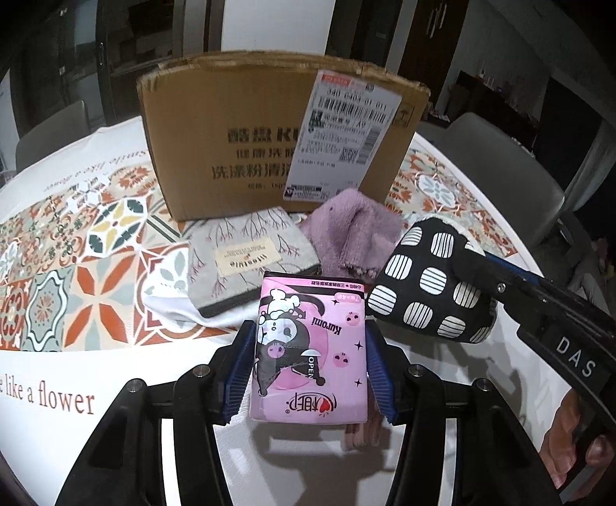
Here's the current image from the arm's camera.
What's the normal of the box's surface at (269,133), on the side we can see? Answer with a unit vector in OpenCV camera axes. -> [0.20, 0.79, -0.58]
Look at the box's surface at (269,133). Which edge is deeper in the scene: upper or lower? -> The lower edge
